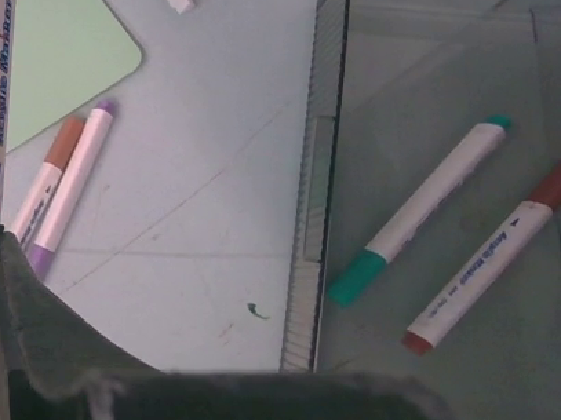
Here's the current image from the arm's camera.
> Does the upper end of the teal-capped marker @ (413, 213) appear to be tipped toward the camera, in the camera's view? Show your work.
Ends: upper (502, 114); lower (335, 301)
Axis, lower to upper (right, down, forward): x=0.61, y=-0.76, z=0.22
Result: No.
